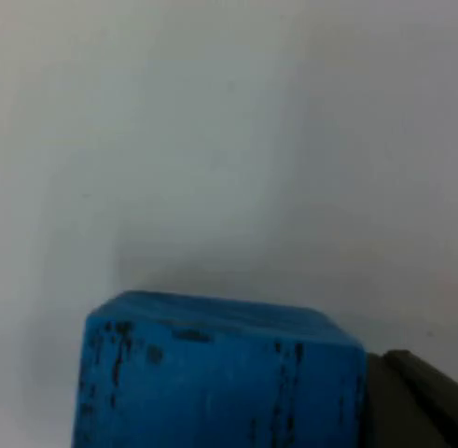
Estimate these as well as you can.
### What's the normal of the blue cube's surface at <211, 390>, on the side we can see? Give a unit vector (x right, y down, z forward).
[0.00, -0.13, -0.99]

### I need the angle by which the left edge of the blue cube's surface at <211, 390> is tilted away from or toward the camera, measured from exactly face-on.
Away from the camera by 2°.

